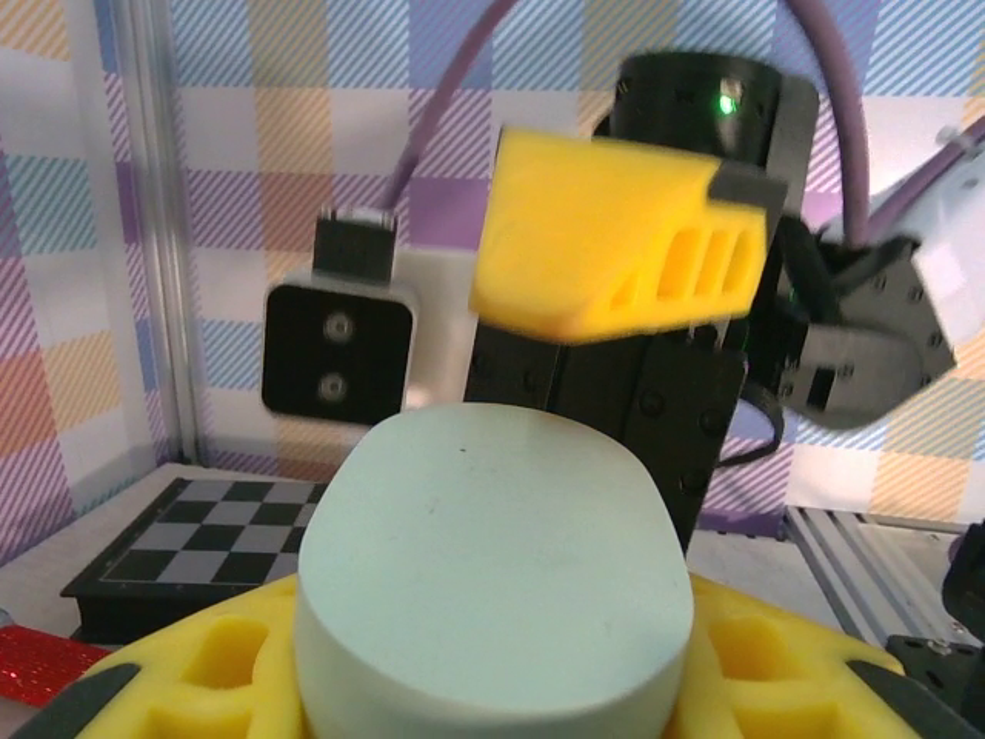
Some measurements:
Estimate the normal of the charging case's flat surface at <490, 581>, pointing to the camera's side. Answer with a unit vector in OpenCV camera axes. (0.12, -0.89, -0.44)
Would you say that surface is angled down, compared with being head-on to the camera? No
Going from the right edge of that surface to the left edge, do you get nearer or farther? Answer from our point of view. Nearer
